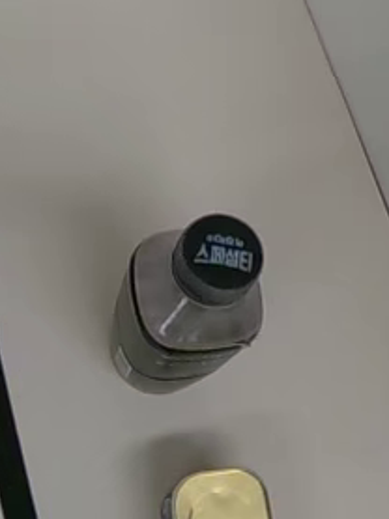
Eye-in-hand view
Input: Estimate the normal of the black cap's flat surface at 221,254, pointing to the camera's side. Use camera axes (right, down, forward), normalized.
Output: [0.22, -0.35, -0.91]
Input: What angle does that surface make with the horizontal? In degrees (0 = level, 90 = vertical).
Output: 2 degrees
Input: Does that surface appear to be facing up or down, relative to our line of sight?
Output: Up
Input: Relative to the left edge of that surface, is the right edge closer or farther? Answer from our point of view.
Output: Farther
